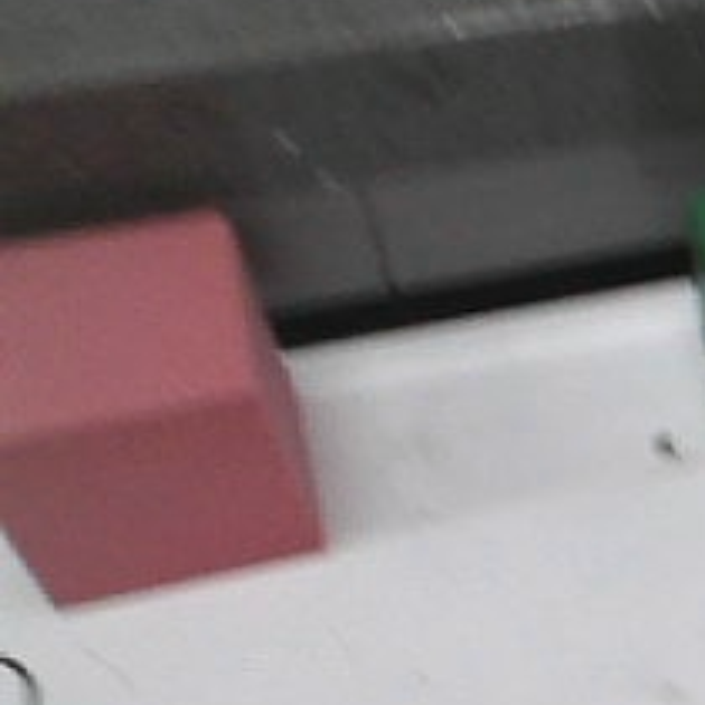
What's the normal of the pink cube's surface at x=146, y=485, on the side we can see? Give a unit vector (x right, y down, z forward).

x=0.13, y=0.70, z=-0.70

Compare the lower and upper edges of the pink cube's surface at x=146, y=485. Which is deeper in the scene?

the lower edge

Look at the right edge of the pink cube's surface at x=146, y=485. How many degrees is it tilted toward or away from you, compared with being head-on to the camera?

7° away from me

